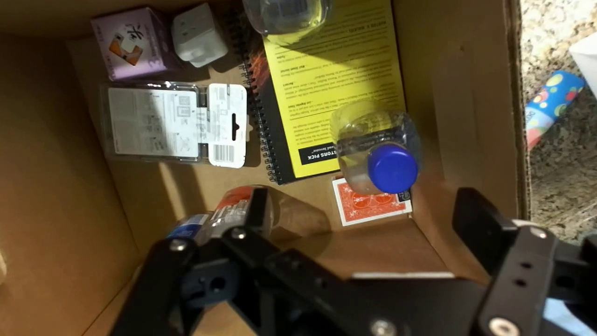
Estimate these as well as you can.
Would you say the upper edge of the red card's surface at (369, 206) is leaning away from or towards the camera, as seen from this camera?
towards
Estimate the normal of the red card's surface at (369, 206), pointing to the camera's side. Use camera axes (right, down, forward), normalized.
[-0.02, 0.28, -0.96]
